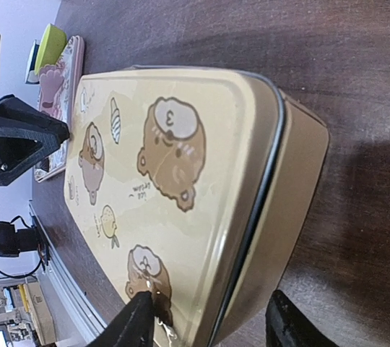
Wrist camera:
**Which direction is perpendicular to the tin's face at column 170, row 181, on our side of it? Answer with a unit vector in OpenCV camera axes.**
[-0.74, -0.01, -0.67]

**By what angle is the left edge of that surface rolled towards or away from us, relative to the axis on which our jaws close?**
Away by 44 deg.

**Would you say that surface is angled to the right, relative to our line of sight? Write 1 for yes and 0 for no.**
0

